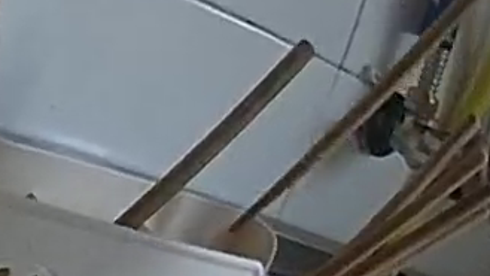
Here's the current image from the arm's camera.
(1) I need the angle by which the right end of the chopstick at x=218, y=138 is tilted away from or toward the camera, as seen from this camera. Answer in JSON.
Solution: {"direction": "away", "degrees": 1}
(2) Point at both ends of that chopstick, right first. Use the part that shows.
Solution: x=309, y=45 and x=122, y=229
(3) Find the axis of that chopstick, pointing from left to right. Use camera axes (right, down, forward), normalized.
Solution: (0.74, -0.67, 0.03)
